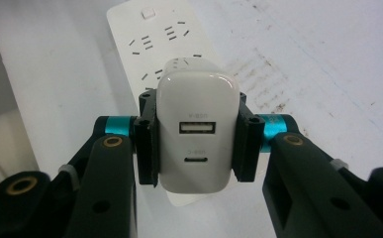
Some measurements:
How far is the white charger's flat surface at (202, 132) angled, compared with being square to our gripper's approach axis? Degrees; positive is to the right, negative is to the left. 1
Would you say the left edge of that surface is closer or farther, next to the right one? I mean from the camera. closer
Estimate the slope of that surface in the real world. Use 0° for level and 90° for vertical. 36 deg
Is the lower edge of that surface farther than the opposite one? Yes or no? yes
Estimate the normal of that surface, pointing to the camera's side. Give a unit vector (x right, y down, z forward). (0.10, 0.31, -0.95)
